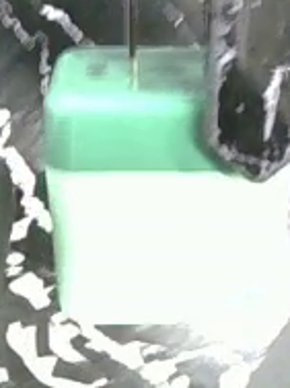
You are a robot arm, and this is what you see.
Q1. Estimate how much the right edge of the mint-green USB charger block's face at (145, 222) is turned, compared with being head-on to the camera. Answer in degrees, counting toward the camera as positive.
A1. 4

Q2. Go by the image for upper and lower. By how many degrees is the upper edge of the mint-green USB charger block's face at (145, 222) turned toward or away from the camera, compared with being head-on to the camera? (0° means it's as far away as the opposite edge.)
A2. 36 deg toward the camera

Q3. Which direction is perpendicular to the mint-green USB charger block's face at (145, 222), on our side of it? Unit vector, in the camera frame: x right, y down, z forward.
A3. x=-0.05, y=0.56, z=-0.83

